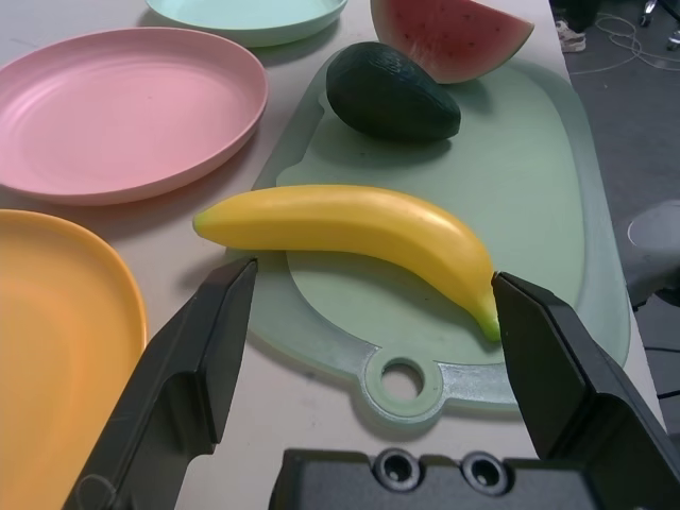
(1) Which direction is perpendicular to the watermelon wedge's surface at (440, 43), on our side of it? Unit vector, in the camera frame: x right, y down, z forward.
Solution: x=-0.48, y=0.41, z=-0.77
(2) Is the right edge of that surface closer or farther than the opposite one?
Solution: Closer
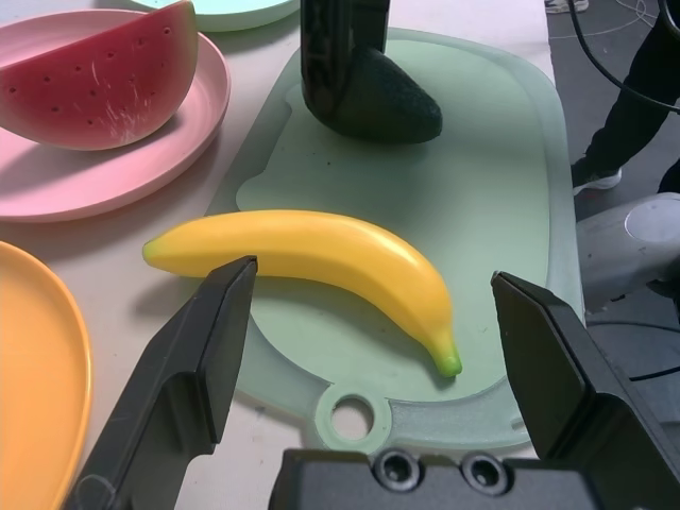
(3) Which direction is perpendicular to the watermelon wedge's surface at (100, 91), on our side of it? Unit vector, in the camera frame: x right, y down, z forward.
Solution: x=0.58, y=0.55, z=-0.60
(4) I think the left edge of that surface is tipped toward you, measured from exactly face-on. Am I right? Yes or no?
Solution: Yes
